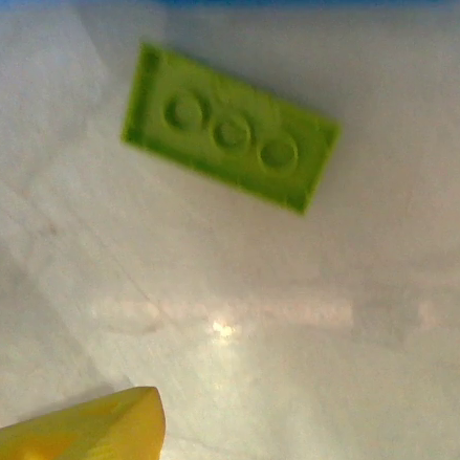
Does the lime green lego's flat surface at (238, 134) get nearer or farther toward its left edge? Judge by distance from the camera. Farther.
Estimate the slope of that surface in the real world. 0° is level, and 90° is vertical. 3 deg.
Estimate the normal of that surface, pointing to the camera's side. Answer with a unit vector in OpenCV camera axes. [-0.20, 0.29, -0.94]
